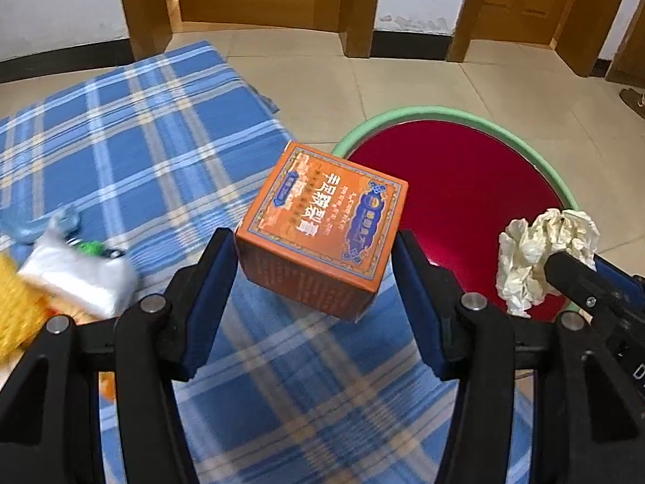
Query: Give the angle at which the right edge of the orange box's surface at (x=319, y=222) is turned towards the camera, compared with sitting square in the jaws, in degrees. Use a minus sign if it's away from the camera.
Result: -6
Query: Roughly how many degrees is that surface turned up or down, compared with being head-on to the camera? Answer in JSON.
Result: {"direction": "up", "degrees": 25}
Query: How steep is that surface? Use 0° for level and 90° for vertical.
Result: 7 degrees
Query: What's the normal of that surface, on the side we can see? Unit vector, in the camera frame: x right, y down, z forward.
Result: x=0.13, y=-0.37, z=-0.92
